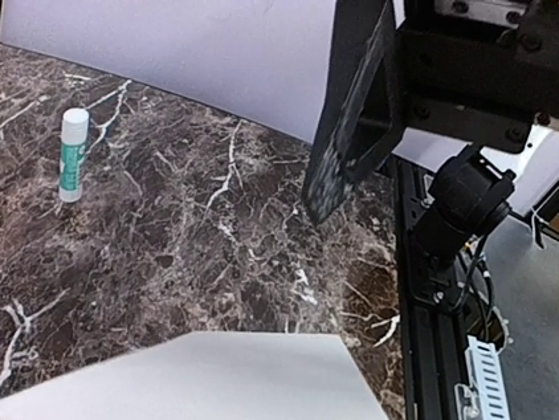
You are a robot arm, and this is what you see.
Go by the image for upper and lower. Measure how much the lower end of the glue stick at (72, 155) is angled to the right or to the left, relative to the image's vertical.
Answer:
5° left
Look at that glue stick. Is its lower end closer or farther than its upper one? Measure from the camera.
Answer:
farther
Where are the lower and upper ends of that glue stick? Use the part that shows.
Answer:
(68, 202) and (77, 109)
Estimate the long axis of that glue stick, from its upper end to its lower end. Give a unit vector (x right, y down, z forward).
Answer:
(-0.34, 0.74, 0.58)
